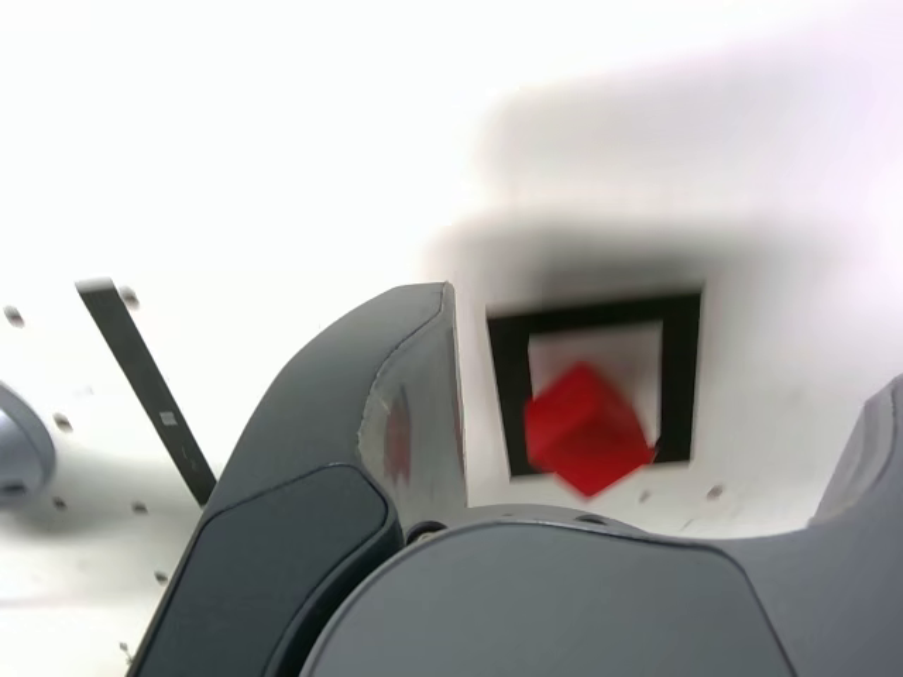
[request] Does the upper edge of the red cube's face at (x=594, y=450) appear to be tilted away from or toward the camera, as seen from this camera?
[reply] Toward
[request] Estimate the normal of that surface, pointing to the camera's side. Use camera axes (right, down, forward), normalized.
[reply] x=-0.09, y=0.39, z=-0.92
